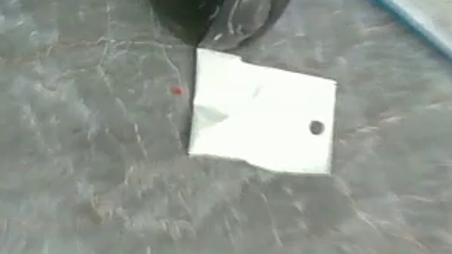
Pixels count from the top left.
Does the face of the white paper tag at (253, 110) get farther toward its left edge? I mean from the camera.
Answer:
No.
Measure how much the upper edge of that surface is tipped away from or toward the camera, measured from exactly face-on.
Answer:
Away by 18°.
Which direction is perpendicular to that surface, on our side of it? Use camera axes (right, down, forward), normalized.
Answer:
[0.21, -0.27, -0.94]
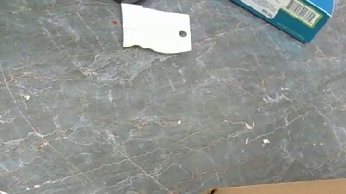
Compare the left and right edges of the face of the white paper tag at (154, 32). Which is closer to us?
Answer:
Left.
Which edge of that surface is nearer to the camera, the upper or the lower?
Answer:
Lower.
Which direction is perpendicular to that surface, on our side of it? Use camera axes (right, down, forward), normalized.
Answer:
[0.15, -0.50, -0.85]
